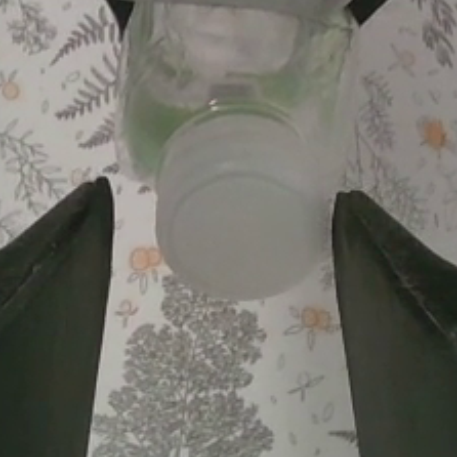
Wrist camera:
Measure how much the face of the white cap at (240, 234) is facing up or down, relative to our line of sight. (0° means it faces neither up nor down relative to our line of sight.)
33 deg down.
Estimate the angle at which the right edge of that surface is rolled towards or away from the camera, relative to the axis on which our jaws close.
2 deg away.
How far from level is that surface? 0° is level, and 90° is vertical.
44 deg.
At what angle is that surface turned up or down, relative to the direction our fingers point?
26 deg up.
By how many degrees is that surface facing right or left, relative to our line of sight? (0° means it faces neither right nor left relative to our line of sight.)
2 deg right.
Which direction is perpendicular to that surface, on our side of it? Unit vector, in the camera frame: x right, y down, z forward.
(0.02, 0.54, -0.84)
